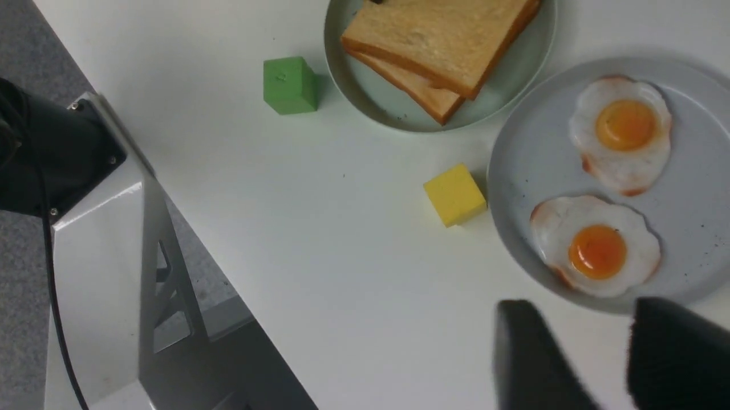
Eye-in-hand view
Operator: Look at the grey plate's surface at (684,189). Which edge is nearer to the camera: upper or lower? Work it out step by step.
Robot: Normal (right, down, forward): x=-0.17, y=-0.16, z=-0.97
Result: lower
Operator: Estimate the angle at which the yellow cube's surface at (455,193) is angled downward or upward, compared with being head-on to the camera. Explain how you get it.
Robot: Normal (right, down, forward): x=-0.27, y=-0.17, z=-0.95
Result: 11 deg up
